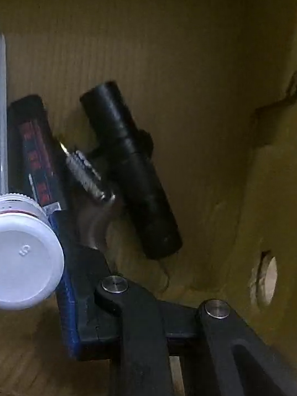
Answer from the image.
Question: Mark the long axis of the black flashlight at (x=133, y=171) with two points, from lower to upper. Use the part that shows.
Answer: (x=165, y=258) and (x=96, y=85)

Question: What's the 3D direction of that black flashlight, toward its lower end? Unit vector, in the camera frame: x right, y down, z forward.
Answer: (0.37, 0.91, 0.18)

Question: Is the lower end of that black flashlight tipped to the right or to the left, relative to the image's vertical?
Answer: To the right.

